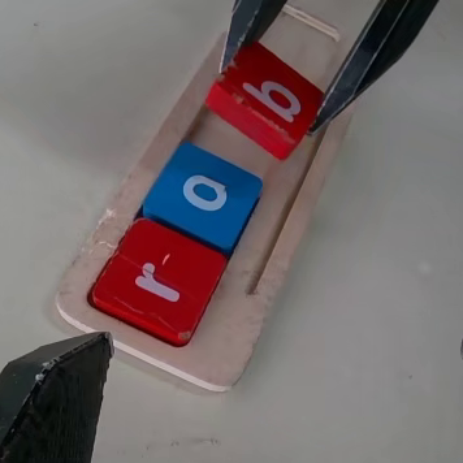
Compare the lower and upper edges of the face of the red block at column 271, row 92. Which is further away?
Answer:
Upper.
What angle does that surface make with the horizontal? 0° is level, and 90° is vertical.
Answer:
7 deg.
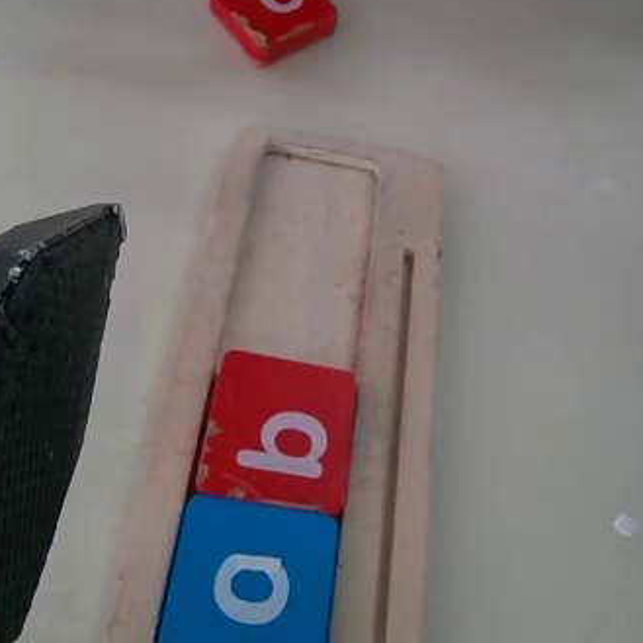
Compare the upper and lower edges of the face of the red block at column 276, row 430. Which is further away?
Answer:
Upper.
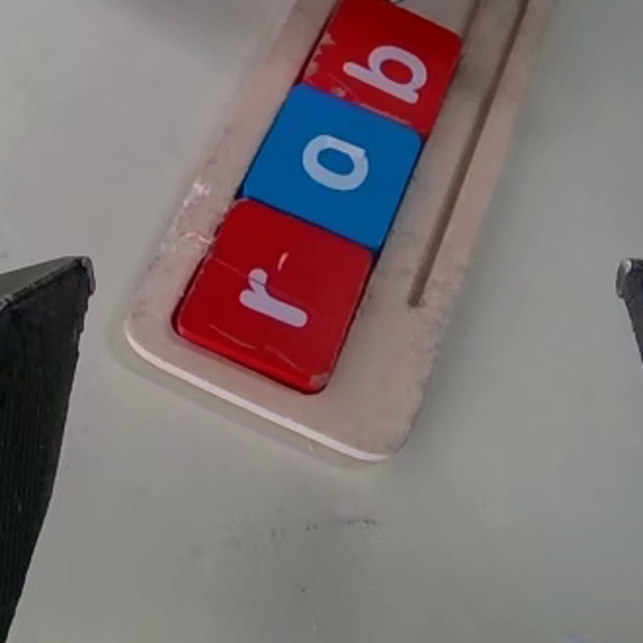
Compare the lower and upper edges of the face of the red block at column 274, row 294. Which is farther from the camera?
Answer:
Upper.
